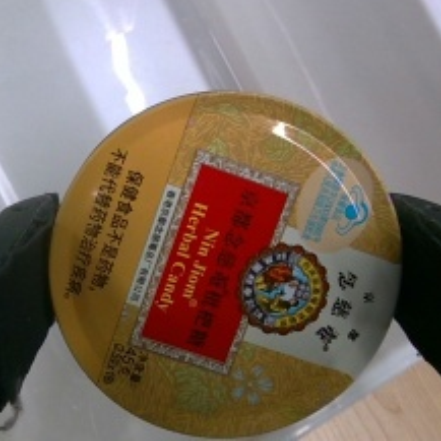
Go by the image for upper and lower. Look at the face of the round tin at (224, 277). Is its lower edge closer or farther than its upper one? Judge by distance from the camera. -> Farther.
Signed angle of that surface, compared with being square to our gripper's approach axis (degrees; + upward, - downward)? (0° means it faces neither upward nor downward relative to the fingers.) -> 13
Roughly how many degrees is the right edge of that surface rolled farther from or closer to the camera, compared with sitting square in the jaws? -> Farther from the camera by 1°.
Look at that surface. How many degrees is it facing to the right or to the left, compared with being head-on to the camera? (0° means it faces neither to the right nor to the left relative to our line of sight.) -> To the right by 6°.
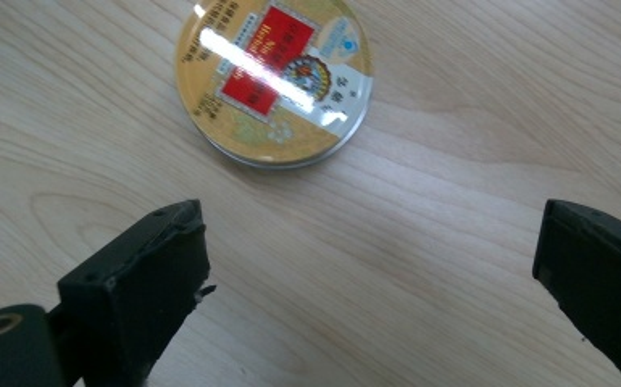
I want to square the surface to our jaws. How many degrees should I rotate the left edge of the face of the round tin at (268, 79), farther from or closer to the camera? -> Turn it farther from the camera by 5°.
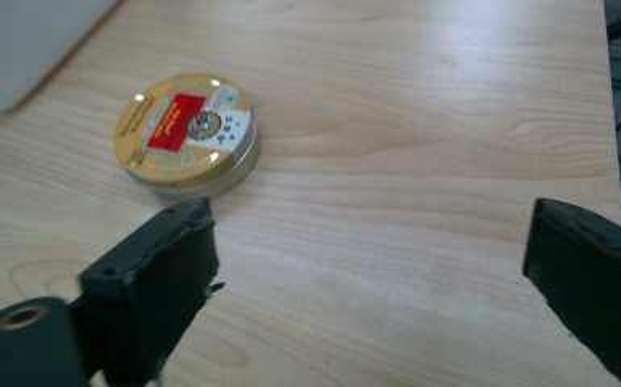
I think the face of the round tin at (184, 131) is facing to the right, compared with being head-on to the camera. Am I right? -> No.
